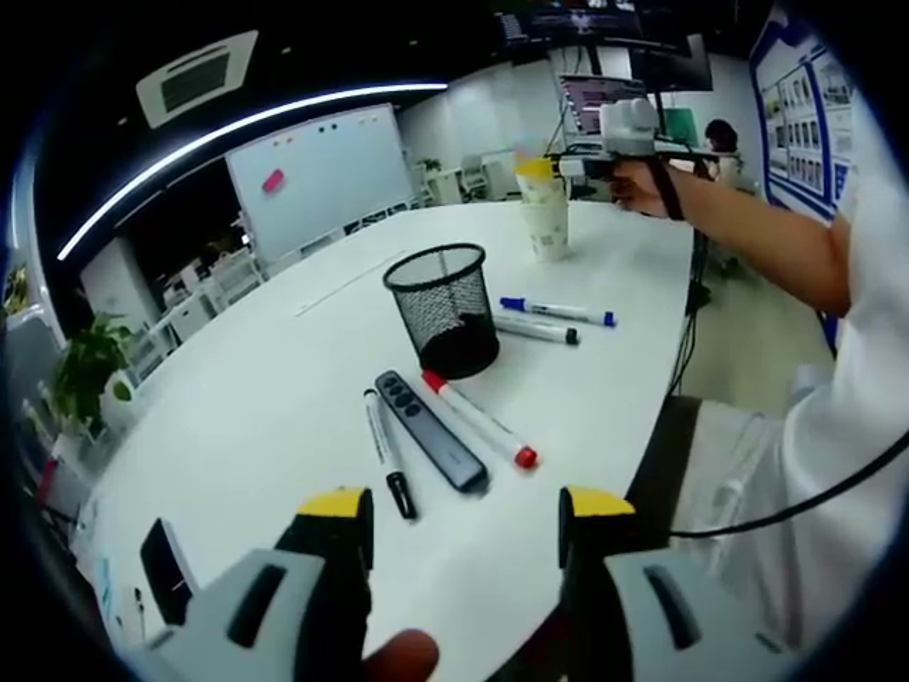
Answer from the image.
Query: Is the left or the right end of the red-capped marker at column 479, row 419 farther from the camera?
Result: The left end.
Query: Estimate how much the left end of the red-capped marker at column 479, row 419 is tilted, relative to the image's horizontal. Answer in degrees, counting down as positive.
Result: -39
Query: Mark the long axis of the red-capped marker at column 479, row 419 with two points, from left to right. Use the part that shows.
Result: column 422, row 371 and column 536, row 464
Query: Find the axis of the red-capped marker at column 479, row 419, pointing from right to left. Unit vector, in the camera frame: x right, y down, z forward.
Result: [-0.58, -0.35, 0.74]
